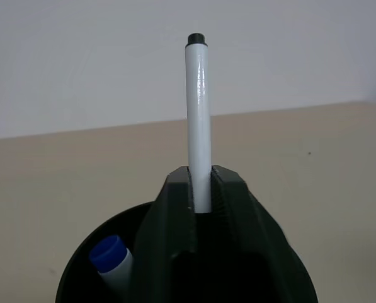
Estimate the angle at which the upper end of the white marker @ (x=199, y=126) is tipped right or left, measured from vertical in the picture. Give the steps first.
Ends: upper (x=195, y=33); lower (x=202, y=213)
Result: 2 deg left.
